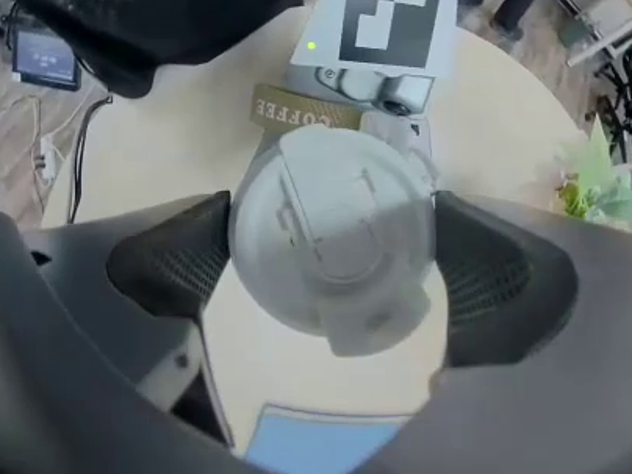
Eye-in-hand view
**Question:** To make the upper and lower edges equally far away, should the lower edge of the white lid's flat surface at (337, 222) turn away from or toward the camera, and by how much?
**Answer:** turn it toward the camera by 17 degrees

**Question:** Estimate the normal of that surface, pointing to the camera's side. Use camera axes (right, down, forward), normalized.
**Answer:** [-0.01, 0.34, -0.94]

